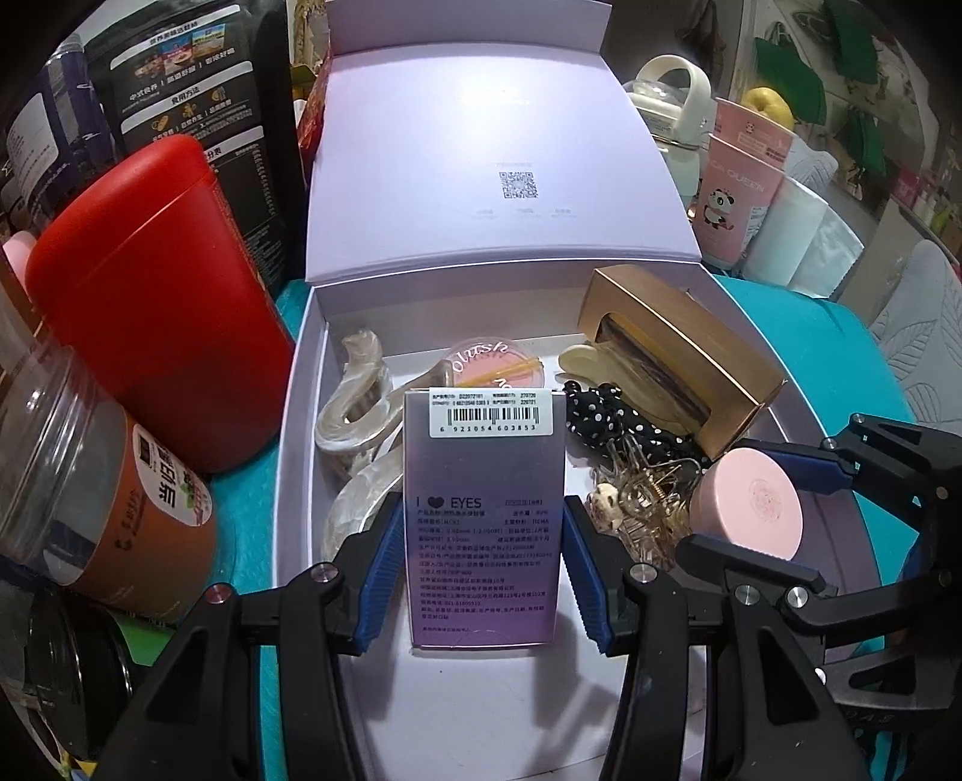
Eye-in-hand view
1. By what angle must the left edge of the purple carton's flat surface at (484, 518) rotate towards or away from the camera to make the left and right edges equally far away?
turn it away from the camera by 2°
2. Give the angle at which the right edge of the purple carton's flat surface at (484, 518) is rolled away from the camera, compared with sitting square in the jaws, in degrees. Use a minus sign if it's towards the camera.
1
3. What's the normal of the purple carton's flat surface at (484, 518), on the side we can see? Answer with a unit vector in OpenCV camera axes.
[0.03, -0.06, -1.00]
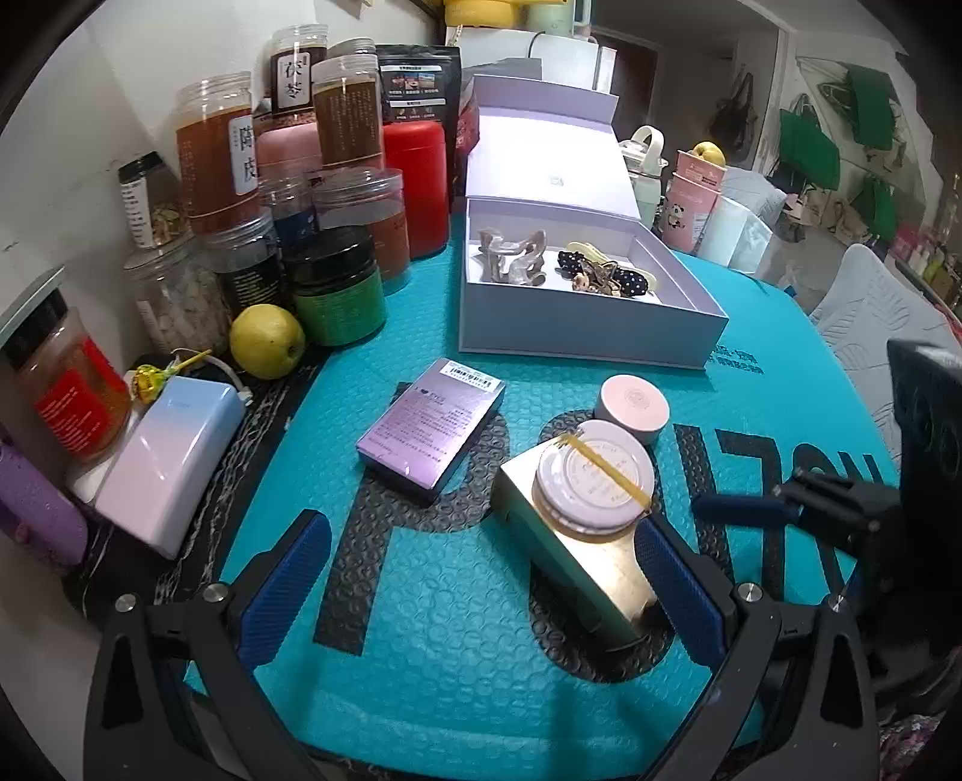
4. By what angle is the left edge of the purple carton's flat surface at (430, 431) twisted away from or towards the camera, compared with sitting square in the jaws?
towards the camera by 5°
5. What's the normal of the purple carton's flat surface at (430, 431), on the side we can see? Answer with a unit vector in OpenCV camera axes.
[0.10, -0.70, -0.70]
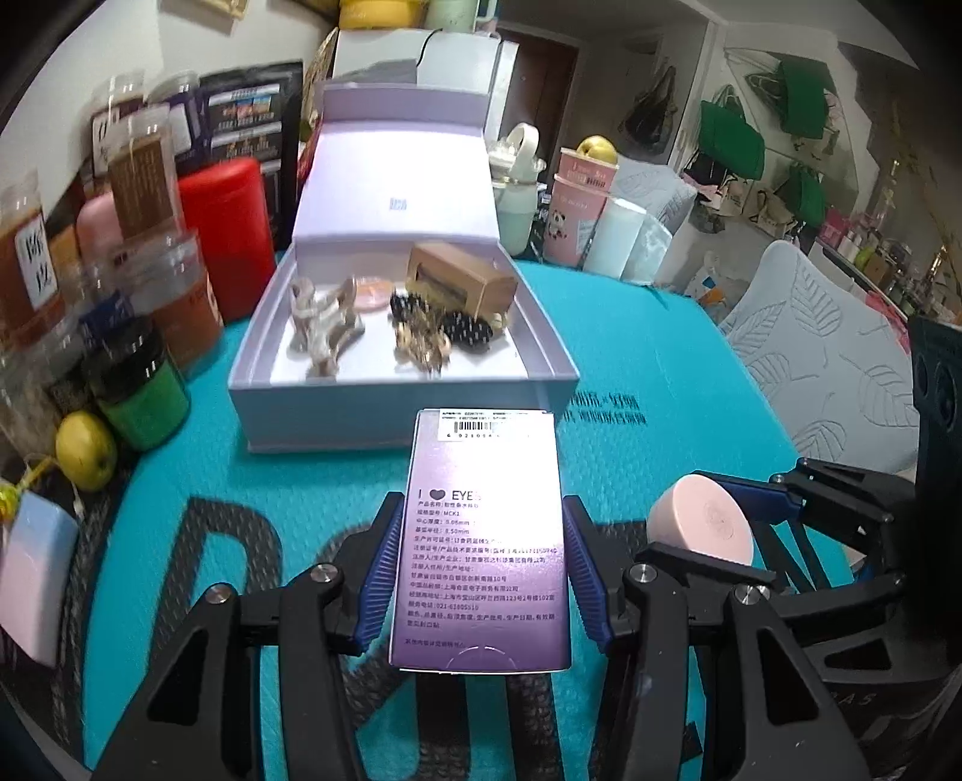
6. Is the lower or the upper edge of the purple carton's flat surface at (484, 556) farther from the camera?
the upper edge
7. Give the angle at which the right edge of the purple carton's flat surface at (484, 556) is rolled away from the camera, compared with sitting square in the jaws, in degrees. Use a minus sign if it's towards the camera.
1
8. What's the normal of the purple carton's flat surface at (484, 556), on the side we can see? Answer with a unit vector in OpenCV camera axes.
[0.04, -0.62, -0.78]
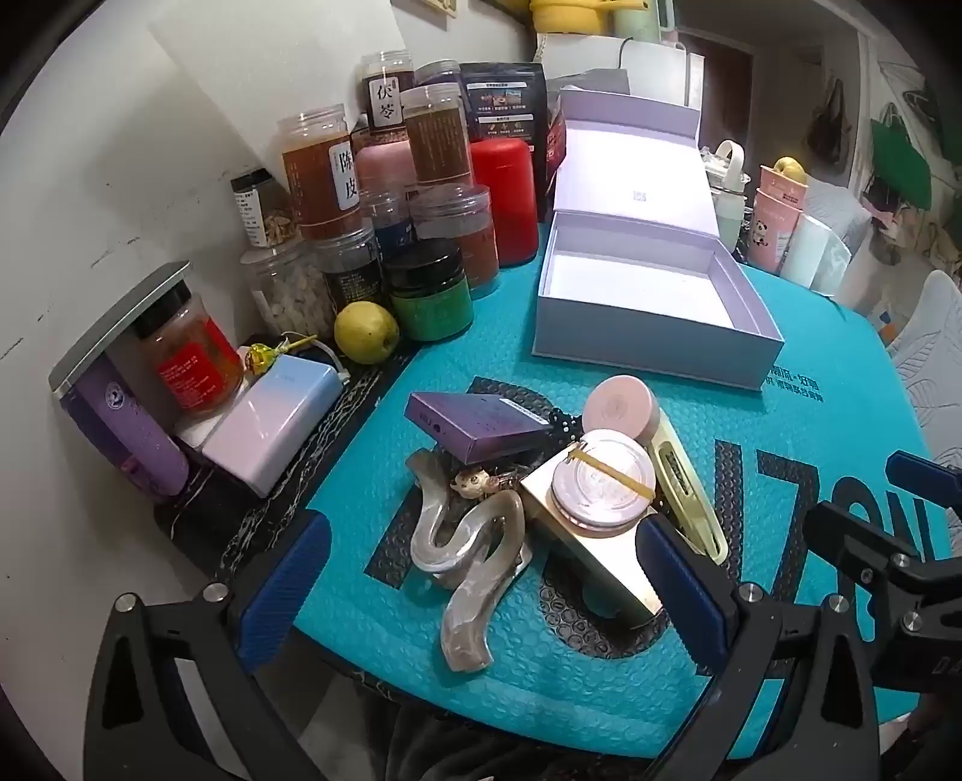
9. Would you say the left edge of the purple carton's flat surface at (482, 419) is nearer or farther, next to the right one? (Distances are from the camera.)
nearer
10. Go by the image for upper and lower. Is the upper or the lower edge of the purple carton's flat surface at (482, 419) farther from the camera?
the upper edge
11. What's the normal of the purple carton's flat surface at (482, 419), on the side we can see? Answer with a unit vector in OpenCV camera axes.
[0.39, -0.88, -0.27]
